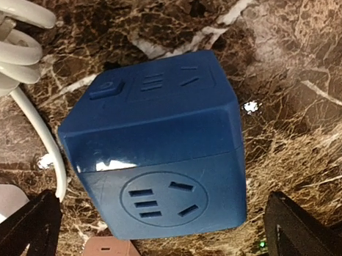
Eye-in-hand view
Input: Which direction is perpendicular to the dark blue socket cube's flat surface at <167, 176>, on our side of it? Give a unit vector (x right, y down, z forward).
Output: [-0.03, 0.53, -0.85]
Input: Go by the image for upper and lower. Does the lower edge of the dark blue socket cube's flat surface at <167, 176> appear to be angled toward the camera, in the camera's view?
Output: no
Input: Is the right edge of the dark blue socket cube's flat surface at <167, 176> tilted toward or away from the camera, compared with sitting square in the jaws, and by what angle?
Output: 3° toward
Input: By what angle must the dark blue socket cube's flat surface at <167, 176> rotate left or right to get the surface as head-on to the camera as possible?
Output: turn it 3° right
